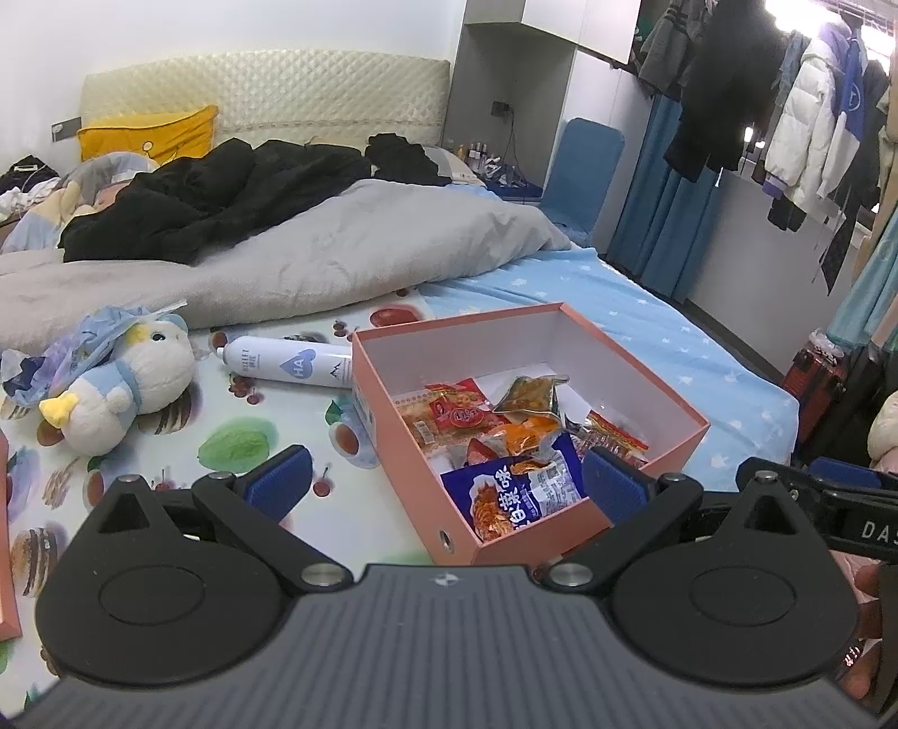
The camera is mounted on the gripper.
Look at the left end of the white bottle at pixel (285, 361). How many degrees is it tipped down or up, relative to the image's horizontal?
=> 8° up.
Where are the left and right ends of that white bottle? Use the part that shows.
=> (218, 351) and (353, 370)
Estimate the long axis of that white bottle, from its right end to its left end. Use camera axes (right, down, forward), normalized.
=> x=-0.99, y=-0.12, z=-0.12
